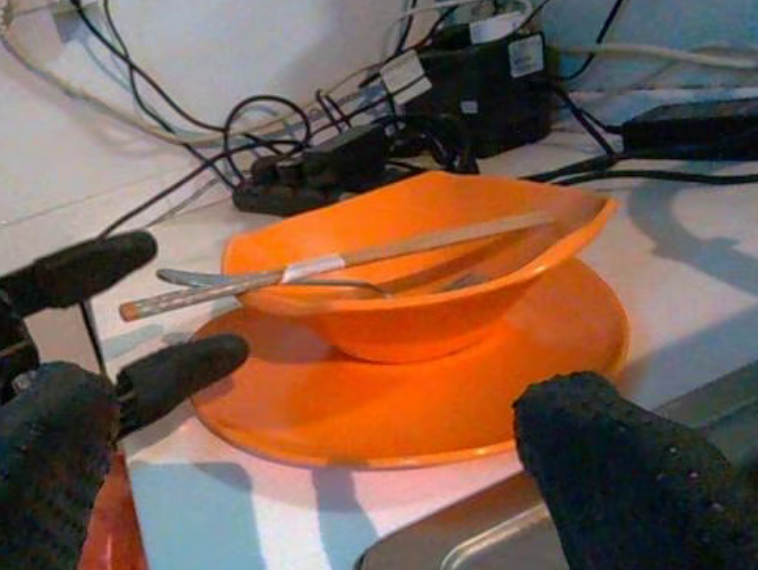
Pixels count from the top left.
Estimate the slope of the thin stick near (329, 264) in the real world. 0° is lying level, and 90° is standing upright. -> 11°
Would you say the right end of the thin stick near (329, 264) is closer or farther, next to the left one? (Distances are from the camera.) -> Farther
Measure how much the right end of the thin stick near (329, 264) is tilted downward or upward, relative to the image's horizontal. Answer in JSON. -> {"direction": "up", "degrees": 13}
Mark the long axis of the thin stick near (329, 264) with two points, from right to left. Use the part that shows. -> (552, 214) and (120, 312)
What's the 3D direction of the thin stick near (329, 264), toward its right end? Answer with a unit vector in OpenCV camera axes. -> [0.91, -0.21, 0.34]
